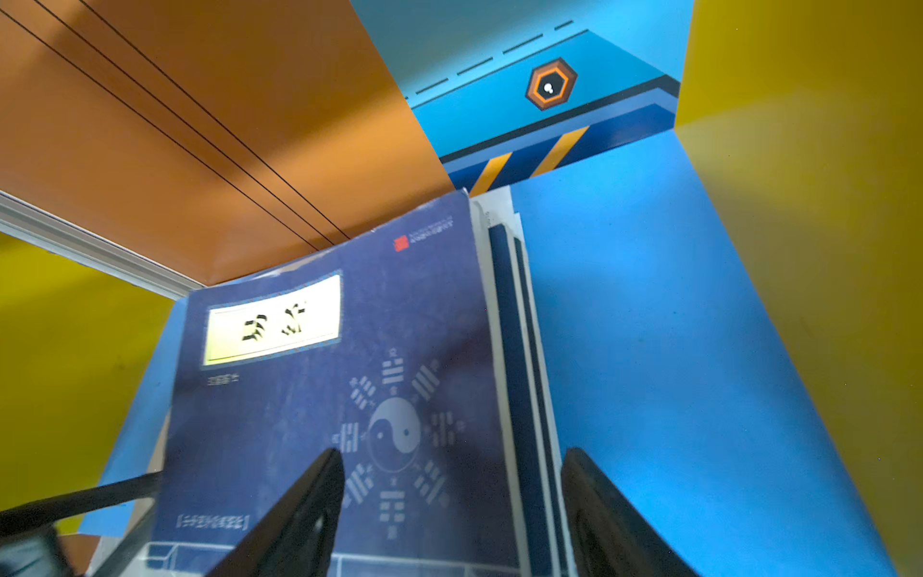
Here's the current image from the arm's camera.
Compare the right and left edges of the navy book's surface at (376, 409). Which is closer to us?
Right
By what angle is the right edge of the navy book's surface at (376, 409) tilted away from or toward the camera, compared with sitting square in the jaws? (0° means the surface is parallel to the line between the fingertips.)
Toward by 27°
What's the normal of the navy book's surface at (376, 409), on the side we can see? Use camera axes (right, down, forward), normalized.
(-0.42, -0.31, -0.85)
